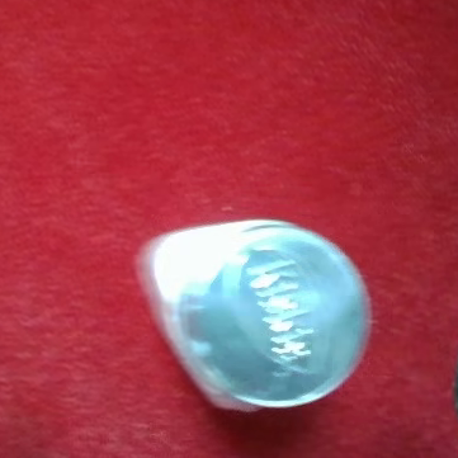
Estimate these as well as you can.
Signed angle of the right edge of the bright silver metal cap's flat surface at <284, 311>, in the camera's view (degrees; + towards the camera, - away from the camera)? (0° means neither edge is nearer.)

-13

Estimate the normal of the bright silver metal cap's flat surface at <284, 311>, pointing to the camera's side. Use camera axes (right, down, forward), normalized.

[0.17, -0.17, -0.97]

